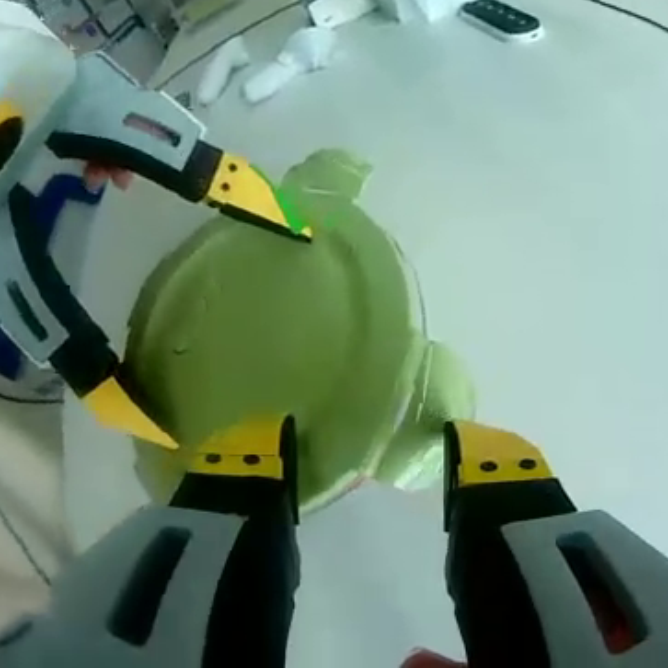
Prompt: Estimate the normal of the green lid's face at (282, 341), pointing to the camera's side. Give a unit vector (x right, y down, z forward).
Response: [-0.43, -0.32, -0.84]

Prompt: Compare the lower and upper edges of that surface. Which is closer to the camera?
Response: Lower.

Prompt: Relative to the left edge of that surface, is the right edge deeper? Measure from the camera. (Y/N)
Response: N

